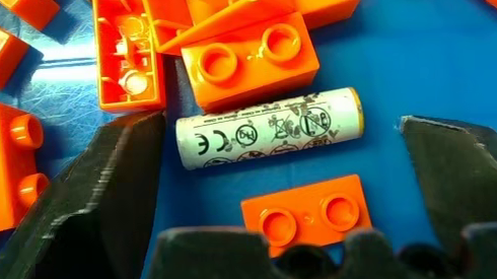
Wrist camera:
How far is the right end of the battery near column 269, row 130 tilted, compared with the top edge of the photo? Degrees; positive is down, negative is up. -12
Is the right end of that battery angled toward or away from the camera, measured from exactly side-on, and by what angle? away from the camera by 5 degrees
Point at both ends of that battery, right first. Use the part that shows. column 361, row 110 and column 178, row 149
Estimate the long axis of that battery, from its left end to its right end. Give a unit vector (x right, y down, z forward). [0.98, -0.21, 0.03]
